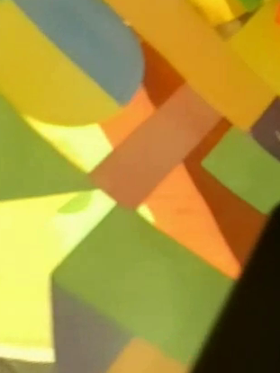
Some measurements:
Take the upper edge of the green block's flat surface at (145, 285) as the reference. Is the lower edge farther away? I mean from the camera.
No
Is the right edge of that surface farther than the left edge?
Yes
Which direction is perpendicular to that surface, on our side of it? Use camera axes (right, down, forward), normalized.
[0.25, -0.29, -0.92]
